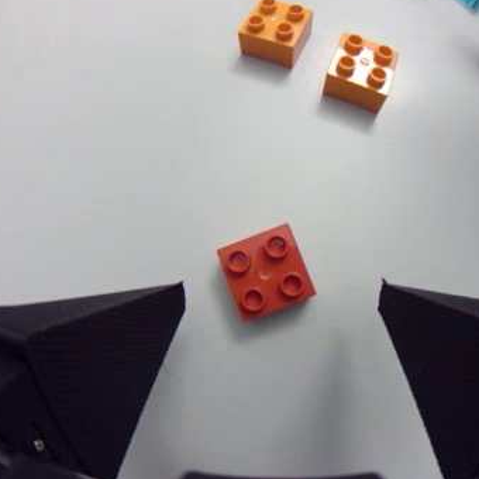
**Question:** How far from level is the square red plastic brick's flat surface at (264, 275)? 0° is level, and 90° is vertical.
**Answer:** 2 deg.

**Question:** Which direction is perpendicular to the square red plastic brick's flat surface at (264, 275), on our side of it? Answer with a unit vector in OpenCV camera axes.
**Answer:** x=-0.11, y=-0.11, z=-0.99

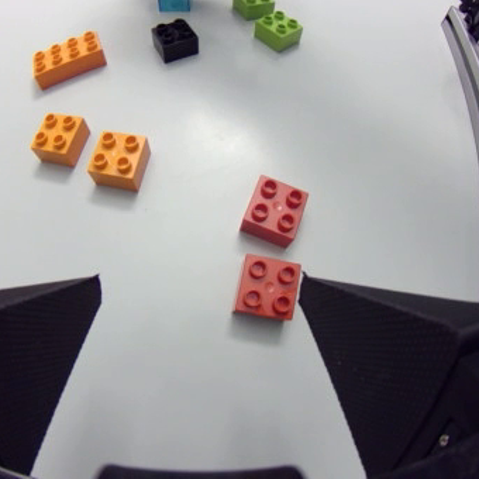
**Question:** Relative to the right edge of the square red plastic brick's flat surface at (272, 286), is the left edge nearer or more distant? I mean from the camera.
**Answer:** Nearer.

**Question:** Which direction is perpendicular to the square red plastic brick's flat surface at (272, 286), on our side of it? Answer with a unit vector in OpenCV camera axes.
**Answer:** x=0.16, y=-0.29, z=-0.94

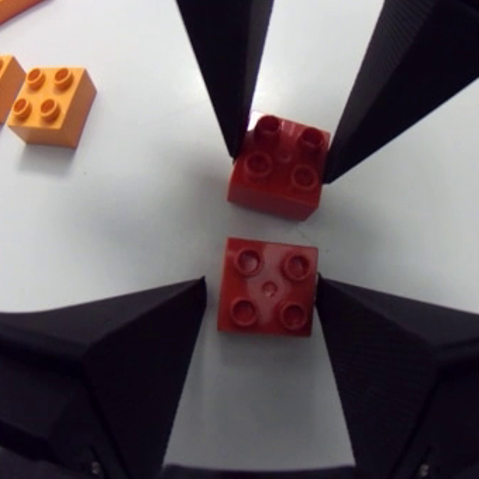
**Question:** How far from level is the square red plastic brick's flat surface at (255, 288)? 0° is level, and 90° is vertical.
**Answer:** 2 deg.

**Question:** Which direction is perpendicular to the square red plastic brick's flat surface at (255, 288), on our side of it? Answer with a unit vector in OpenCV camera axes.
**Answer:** x=0.06, y=-0.12, z=-0.99

